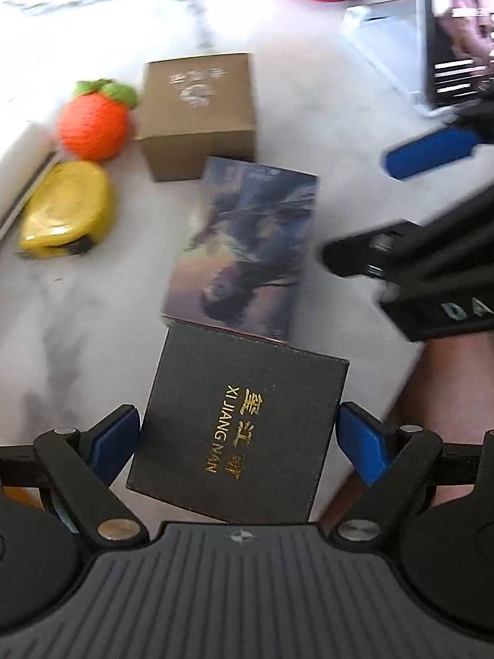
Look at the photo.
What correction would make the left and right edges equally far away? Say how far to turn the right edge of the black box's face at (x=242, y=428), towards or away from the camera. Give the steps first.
Normal (right, down, forward): x=-0.13, y=-0.21, z=-0.97
Result: Turn it away from the camera by 8 deg.
